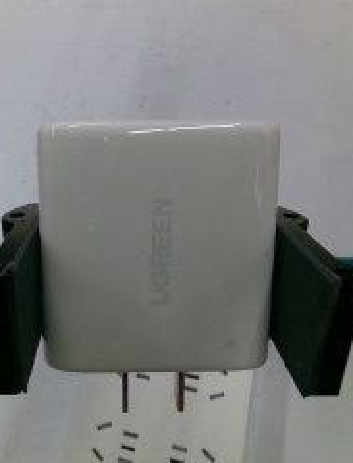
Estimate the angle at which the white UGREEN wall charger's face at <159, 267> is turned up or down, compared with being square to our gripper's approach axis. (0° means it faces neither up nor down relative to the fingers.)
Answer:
Up by 5 degrees
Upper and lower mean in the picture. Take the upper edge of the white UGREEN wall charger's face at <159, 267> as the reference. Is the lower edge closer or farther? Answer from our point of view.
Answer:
Farther
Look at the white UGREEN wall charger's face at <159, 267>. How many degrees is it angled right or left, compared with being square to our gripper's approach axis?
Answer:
Left by 1 degree
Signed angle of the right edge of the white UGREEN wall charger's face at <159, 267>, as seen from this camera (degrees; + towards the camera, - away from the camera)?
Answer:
-5
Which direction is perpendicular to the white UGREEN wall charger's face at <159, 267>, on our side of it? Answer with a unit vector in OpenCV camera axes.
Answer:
[0.13, 0.21, -0.97]
